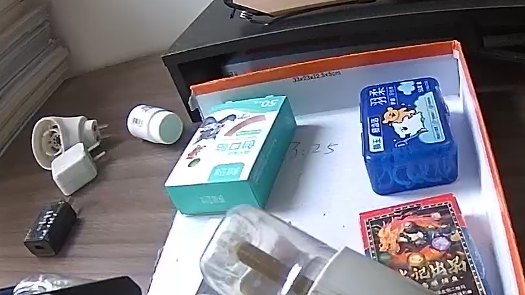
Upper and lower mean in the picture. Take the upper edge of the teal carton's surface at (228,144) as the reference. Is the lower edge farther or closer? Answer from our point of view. closer
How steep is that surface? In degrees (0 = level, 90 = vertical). 1°
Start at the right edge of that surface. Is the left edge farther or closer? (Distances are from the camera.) farther
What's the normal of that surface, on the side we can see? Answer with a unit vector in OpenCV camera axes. x=-0.33, y=-0.76, z=-0.55
